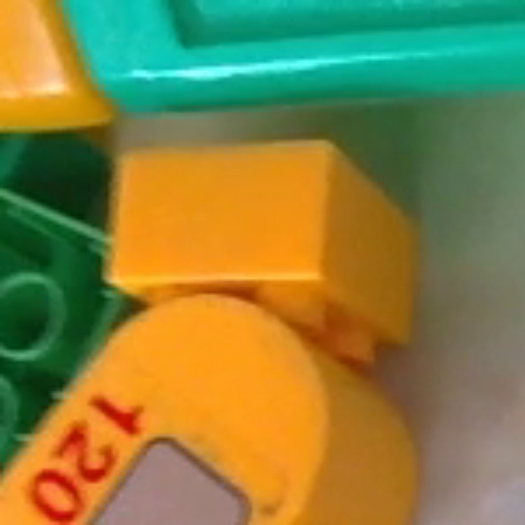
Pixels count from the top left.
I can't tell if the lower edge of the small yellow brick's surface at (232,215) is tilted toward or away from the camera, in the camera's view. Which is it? toward
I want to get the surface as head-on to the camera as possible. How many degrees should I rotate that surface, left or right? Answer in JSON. {"turn": "right", "degrees": 32}
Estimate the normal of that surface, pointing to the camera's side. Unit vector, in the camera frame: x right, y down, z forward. x=-0.48, y=-0.33, z=-0.81
